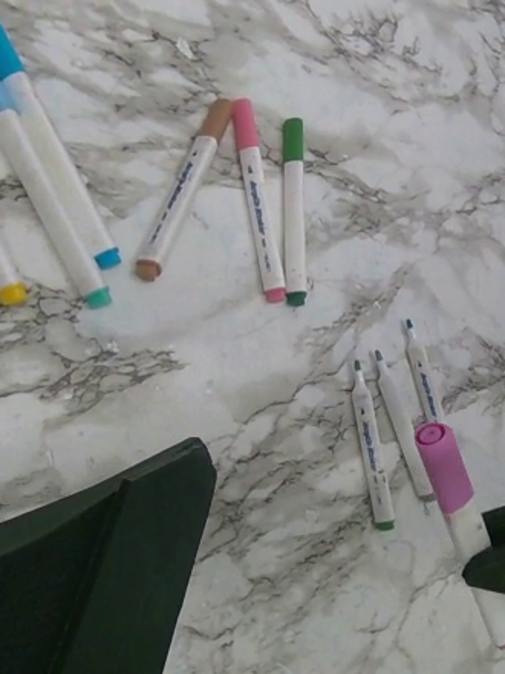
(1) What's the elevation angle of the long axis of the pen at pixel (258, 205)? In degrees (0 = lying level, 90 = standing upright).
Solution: 0°
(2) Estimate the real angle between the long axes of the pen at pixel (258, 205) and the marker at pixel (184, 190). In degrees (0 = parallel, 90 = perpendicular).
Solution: 33°
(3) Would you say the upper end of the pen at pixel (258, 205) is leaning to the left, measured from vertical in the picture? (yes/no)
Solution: Yes
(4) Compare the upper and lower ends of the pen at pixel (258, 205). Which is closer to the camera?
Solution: The lower end
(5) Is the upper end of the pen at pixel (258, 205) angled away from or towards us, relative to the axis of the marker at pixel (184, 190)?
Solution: Towards us
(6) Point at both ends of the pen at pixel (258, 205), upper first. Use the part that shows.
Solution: (240, 99) and (276, 302)
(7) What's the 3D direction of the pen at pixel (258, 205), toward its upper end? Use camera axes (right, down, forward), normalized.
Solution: (-0.16, -0.98, 0.12)
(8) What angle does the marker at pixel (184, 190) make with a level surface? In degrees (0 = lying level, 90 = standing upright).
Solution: 1°
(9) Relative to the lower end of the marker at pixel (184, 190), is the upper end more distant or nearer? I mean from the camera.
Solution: More distant
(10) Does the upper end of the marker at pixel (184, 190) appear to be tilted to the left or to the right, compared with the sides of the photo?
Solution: To the right
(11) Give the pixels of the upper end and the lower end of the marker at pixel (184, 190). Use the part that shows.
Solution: (227, 99) and (142, 279)
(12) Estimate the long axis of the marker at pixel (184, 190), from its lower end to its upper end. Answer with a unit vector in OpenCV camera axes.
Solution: (0.31, -0.86, 0.41)
